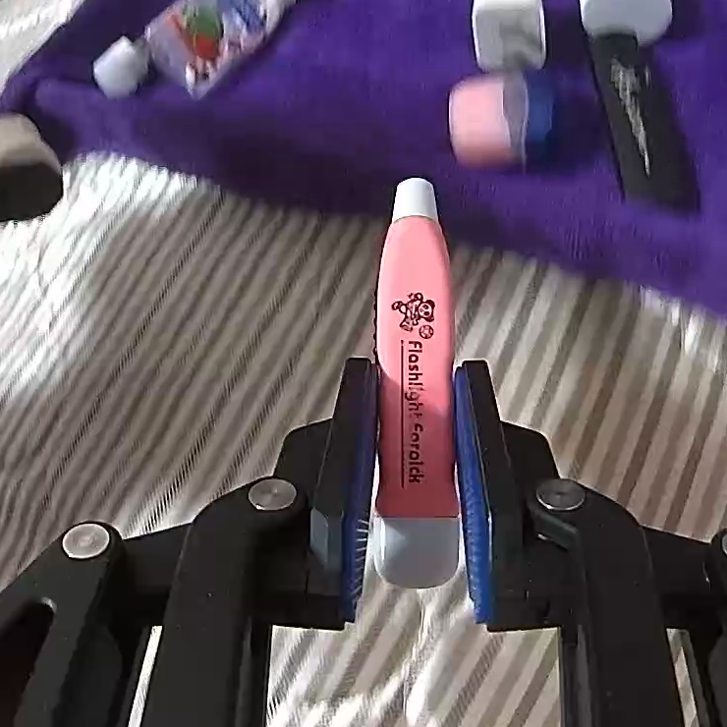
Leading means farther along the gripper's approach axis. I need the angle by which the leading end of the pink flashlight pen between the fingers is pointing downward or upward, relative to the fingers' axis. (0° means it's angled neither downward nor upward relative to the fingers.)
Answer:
43 degrees up
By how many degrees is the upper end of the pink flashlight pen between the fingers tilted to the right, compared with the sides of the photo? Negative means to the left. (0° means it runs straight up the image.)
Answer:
-1
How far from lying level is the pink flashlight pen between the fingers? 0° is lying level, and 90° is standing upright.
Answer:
1 degree
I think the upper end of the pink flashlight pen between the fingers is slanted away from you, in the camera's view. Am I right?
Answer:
yes
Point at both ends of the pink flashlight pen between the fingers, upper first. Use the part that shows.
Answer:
(412, 178) and (419, 589)
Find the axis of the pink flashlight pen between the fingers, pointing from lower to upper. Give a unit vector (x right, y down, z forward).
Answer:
[0.02, -0.95, 0.32]
